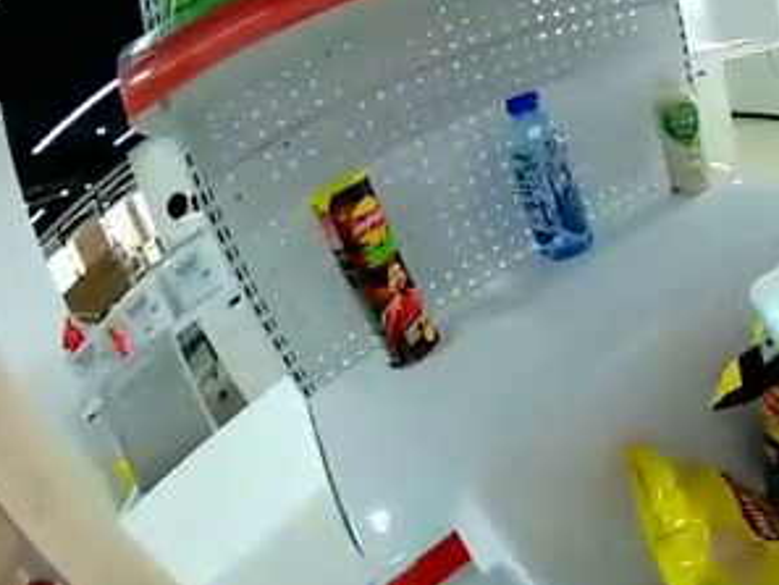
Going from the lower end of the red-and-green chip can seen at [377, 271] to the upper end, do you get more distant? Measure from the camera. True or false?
false
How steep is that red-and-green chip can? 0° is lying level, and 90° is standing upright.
88°
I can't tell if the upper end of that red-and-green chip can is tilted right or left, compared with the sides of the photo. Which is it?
left
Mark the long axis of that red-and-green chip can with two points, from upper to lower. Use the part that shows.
[336, 181] and [422, 358]
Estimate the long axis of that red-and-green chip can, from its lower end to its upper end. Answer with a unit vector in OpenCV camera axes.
(-0.46, -0.83, -0.31)
